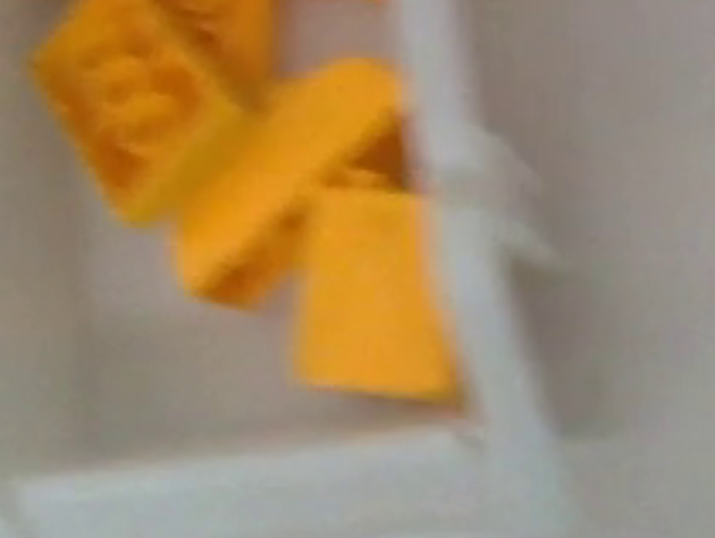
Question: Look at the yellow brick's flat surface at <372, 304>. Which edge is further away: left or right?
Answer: Left

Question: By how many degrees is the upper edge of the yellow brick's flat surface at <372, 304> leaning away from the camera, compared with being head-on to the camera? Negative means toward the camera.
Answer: 4

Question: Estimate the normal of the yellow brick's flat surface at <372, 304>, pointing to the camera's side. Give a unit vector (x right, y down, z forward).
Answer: (-0.31, -0.10, -0.95)

